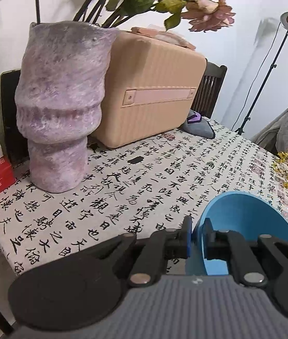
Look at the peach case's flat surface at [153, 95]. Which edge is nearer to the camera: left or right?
Left
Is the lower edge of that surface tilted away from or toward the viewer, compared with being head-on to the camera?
Away
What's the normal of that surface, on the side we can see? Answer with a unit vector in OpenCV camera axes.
[0.72, 0.52, -0.45]
